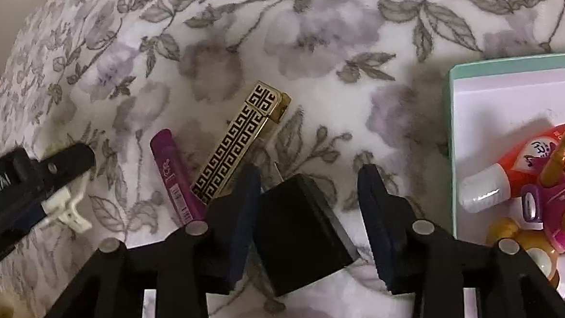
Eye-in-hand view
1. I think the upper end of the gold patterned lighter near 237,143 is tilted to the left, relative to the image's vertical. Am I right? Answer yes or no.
No
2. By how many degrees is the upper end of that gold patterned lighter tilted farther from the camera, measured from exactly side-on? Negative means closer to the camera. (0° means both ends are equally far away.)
-5
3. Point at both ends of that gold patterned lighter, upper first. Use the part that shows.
276,86 and 199,200
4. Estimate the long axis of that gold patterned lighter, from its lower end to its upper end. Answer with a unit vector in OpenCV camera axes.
[0.55, -0.83, -0.04]
